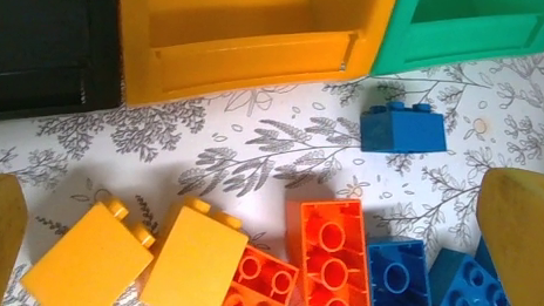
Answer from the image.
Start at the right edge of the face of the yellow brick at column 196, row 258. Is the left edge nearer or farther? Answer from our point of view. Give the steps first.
Normal (right, down, forward): (0.31, -0.05, -0.95)
Result: nearer
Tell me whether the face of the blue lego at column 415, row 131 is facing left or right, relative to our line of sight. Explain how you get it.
Normal (right, down, forward): (0.33, -0.01, -0.94)
Result: right
